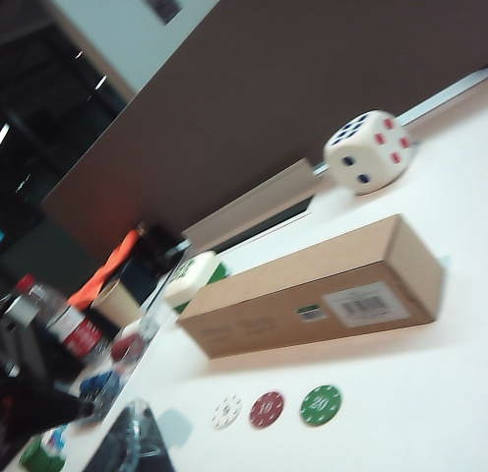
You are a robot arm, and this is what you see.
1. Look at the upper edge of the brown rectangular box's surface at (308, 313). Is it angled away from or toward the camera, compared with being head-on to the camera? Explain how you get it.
Normal (right, down, forward): [-0.45, 0.58, -0.68]
Result: Toward
